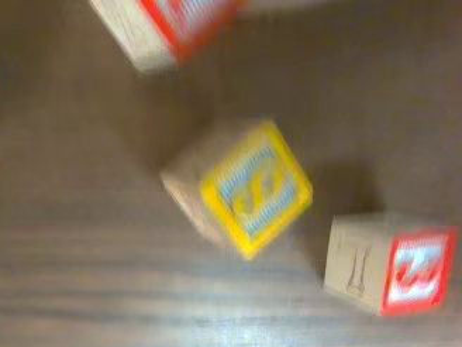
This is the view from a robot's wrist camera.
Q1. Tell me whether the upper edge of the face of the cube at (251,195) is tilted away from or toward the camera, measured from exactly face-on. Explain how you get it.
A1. Normal (right, down, forward): x=0.50, y=0.10, z=-0.86
Result: toward

